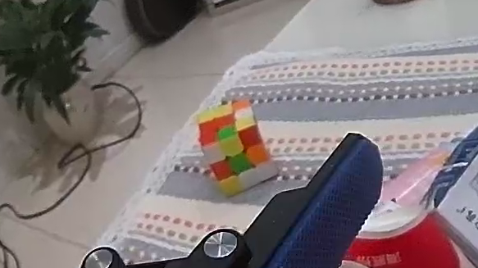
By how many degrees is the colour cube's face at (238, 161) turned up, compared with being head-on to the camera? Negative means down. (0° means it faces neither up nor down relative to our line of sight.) -29
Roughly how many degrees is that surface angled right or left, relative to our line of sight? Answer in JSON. {"direction": "right", "degrees": 9}
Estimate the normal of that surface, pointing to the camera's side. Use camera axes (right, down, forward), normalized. (0.13, 0.44, -0.89)
